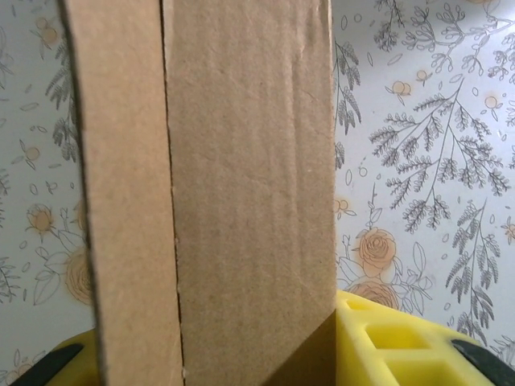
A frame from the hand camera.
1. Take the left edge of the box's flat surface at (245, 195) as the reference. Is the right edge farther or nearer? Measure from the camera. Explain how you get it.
Normal (right, down, forward): [0.26, 0.08, -0.96]
Result: farther
